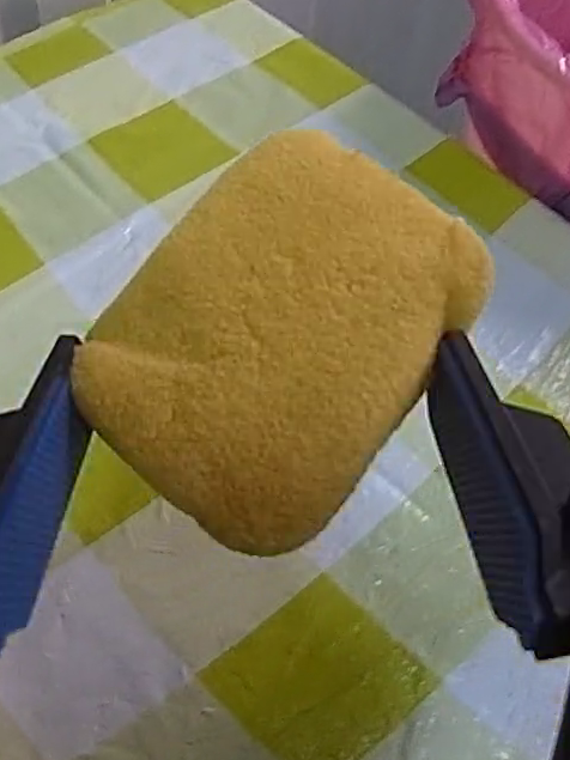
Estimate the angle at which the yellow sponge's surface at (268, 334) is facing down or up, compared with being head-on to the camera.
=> up by 18 degrees
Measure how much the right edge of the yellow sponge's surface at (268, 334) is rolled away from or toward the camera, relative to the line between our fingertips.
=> toward by 1 degree
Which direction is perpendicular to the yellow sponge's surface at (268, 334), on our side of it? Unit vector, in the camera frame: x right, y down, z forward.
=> x=0.02, y=-0.26, z=-0.97
